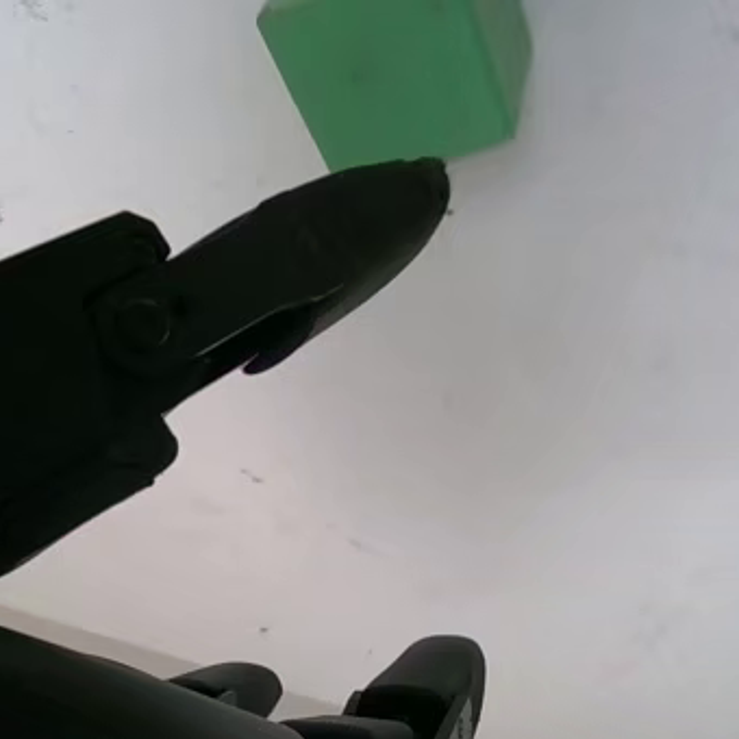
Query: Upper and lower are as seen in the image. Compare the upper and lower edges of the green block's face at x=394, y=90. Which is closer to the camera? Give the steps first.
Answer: Normal (right, down, forward): x=-0.20, y=0.70, z=-0.69
Result: Upper
